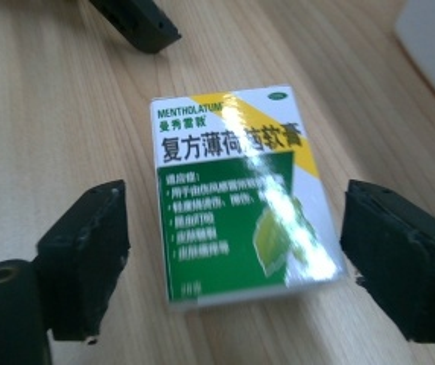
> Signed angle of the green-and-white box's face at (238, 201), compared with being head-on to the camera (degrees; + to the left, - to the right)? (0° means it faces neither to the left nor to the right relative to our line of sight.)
-6
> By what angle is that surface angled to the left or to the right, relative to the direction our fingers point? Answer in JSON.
{"direction": "none", "degrees": 0}
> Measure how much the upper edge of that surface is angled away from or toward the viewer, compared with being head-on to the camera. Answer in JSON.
{"direction": "away", "degrees": 17}
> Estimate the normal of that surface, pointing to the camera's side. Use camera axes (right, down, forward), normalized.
x=0.04, y=-0.34, z=-0.94
